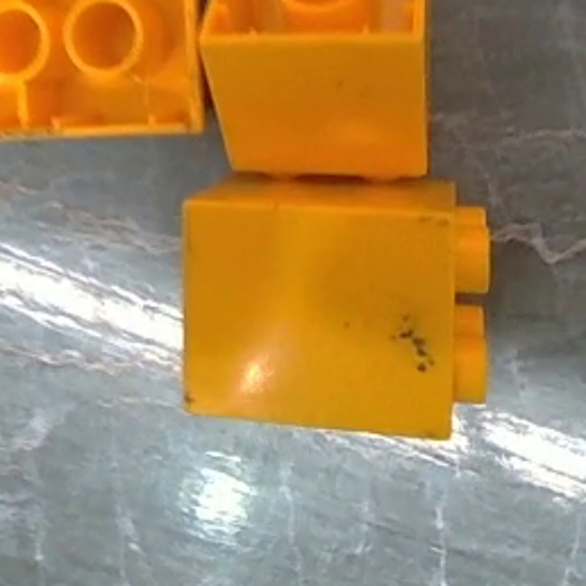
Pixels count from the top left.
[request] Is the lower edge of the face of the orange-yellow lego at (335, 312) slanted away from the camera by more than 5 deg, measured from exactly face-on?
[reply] Yes
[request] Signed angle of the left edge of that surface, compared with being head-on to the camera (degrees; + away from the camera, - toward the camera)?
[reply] 7
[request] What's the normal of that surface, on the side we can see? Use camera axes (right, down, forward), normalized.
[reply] [-0.16, 0.21, -0.96]
